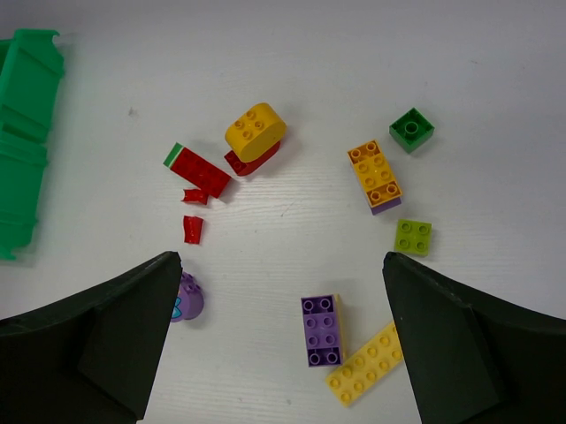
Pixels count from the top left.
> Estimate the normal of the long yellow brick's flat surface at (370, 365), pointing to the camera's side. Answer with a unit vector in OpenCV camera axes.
(-0.32, -0.24, -0.92)
